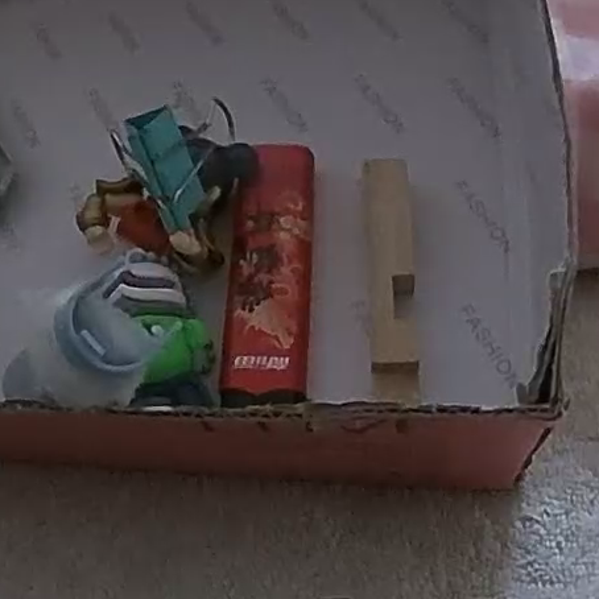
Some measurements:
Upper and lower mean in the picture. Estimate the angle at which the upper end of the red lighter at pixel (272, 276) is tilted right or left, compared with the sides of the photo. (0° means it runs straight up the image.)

4° right.

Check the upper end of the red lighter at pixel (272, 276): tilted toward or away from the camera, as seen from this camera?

Away.

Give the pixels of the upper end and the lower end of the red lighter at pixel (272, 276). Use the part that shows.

(282, 143) and (261, 409)

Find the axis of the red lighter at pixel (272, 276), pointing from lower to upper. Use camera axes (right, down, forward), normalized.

x=0.06, y=-0.91, z=0.42

